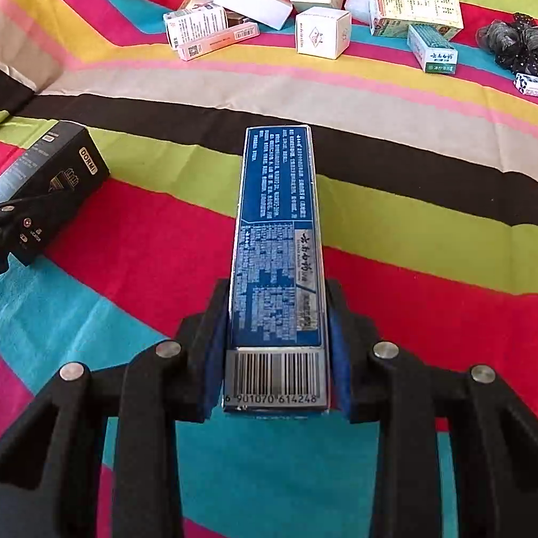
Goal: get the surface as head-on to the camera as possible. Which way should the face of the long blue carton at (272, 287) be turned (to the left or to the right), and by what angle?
Turn it to the right by 5°.
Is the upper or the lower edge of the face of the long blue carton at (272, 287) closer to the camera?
The lower edge.
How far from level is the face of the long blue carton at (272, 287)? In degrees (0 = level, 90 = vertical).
2°.
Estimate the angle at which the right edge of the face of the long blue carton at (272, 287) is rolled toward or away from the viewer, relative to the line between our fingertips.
Toward the viewer by 4°.
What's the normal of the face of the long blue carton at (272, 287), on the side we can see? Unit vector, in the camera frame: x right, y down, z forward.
x=-0.09, y=-0.46, z=-0.88
